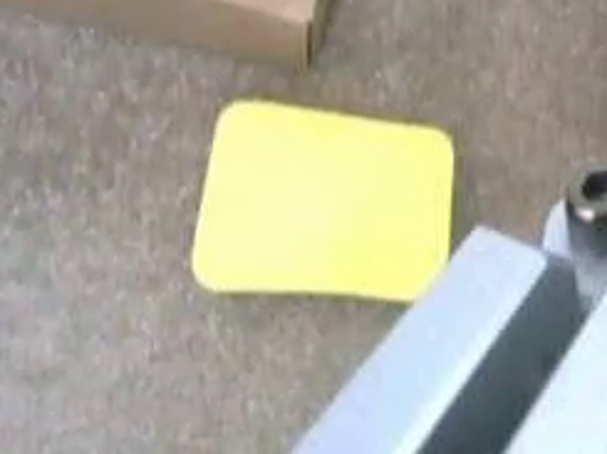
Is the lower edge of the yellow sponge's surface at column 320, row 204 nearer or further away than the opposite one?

Nearer.

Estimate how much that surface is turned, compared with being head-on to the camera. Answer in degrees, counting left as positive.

0

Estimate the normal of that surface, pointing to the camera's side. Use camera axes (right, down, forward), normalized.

x=-0.02, y=-0.12, z=-0.99

